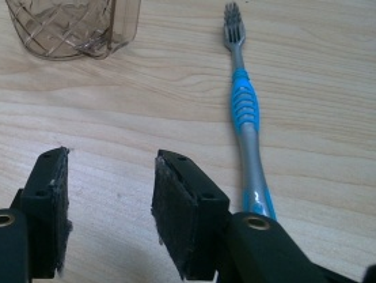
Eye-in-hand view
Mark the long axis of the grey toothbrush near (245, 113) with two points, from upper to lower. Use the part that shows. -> (230, 3) and (258, 218)
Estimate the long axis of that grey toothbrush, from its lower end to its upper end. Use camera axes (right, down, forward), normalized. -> [0.00, -0.79, 0.61]
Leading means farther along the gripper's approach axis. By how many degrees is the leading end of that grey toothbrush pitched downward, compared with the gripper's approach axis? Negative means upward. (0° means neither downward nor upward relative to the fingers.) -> -40
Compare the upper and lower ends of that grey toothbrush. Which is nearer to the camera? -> the lower end
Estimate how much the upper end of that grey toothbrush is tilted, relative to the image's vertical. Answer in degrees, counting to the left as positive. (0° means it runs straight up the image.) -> 7
